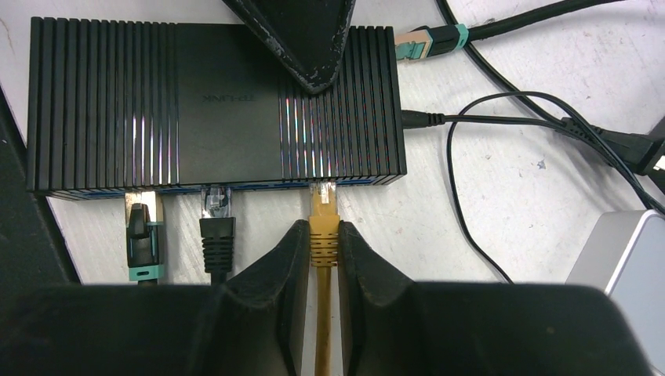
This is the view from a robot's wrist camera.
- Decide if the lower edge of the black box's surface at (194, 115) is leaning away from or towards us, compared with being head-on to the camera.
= towards us
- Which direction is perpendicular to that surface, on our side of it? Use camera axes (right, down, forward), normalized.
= x=0.16, y=-0.11, z=-0.98
